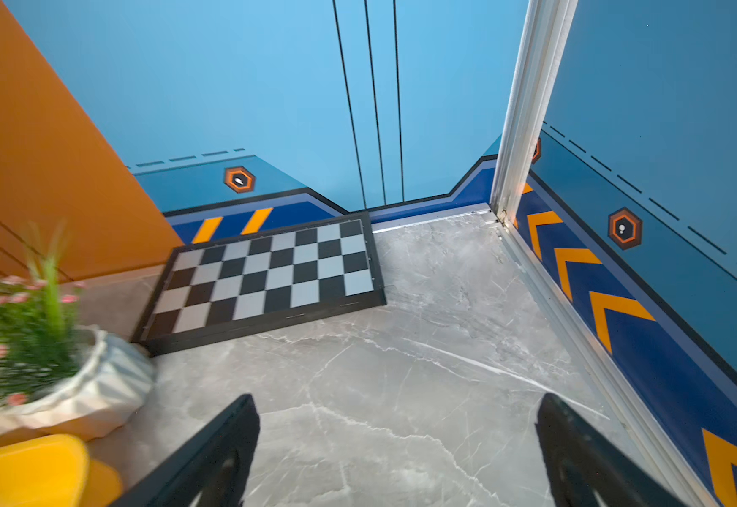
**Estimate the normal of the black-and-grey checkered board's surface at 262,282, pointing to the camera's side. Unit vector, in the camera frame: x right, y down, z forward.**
x=-0.12, y=-0.69, z=-0.71

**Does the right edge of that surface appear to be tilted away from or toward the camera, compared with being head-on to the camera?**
toward

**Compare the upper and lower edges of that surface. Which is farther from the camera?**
upper

